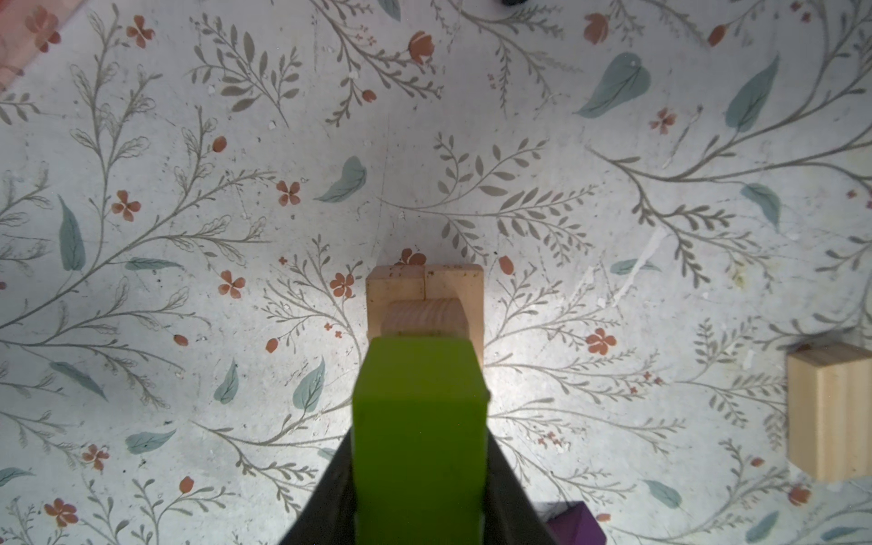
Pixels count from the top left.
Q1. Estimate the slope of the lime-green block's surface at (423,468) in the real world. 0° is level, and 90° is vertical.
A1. 2 deg.

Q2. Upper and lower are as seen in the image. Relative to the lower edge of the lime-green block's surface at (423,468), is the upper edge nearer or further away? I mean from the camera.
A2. Nearer.

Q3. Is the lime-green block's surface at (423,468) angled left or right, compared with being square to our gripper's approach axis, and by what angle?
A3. Left by 2 deg.

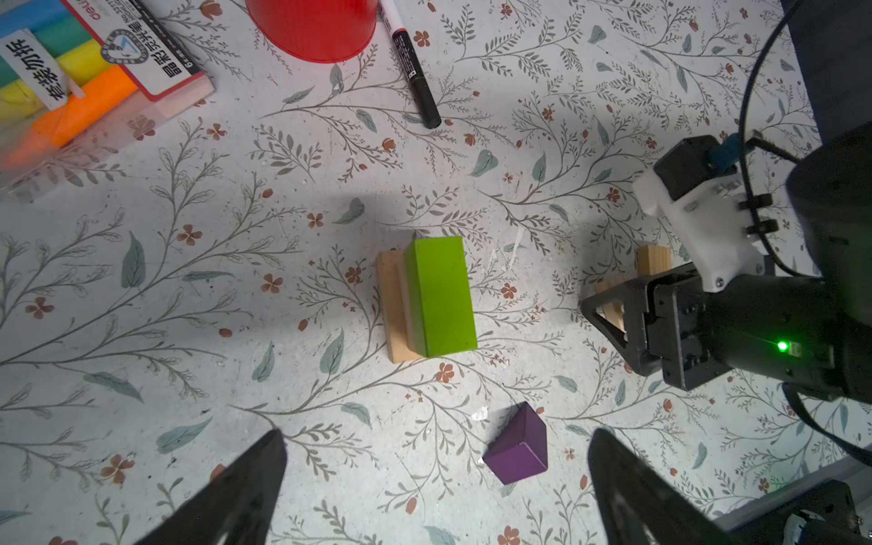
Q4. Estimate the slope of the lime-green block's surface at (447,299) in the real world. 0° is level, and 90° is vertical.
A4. 1 deg.

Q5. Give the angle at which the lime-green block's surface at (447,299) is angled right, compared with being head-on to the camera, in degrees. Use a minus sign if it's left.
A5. 17

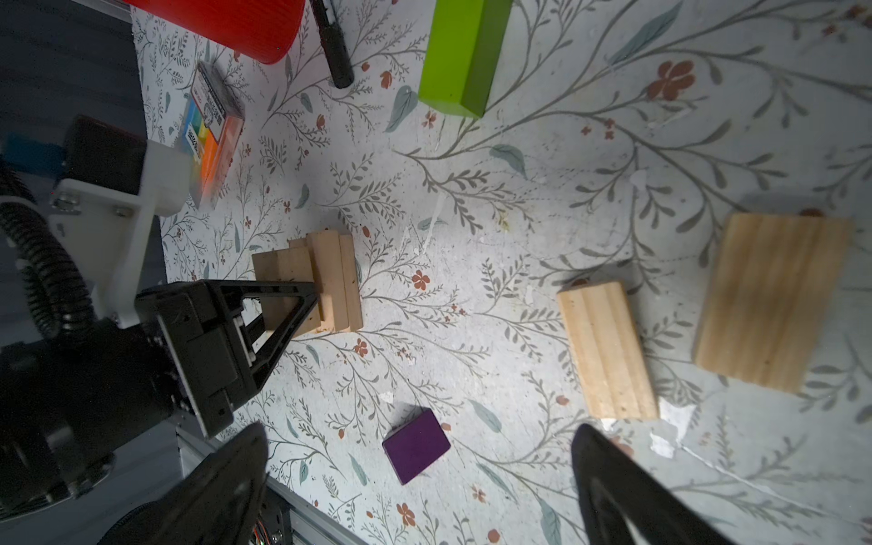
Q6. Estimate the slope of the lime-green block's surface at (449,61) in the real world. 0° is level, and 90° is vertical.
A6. 1 deg.

